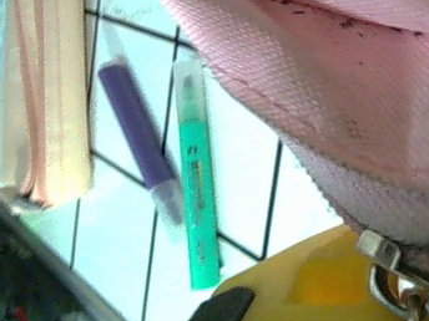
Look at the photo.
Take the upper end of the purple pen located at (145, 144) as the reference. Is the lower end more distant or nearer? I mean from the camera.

nearer

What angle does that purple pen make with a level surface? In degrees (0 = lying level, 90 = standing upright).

1°

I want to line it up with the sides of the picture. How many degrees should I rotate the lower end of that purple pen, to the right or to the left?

turn it left by 23°

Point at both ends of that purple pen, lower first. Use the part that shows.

(182, 232) and (108, 55)

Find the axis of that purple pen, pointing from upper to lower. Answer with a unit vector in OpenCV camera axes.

x=0.40, y=0.84, z=-0.37

